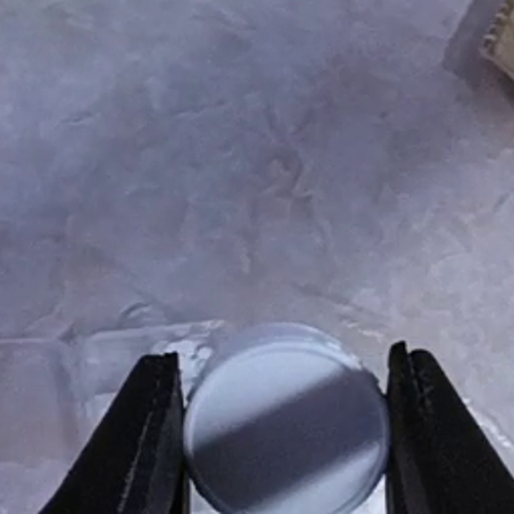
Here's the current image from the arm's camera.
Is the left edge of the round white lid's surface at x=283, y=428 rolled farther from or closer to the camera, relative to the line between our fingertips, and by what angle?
3 deg closer
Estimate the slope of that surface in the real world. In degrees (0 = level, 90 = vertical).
31 deg
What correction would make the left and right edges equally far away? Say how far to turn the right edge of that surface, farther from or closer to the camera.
turn it 3 deg closer to the camera
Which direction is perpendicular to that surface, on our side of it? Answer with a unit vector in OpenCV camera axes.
[0.01, -0.06, -1.00]
